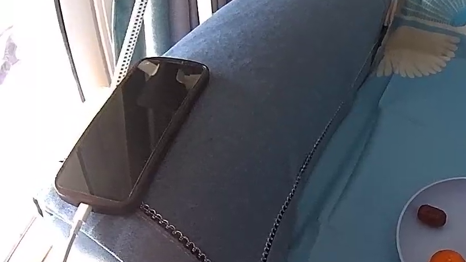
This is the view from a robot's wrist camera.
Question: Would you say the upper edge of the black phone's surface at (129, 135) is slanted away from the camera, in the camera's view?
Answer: Yes

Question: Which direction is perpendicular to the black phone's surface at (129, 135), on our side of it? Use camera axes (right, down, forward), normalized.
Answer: x=-0.02, y=-0.72, z=-0.69

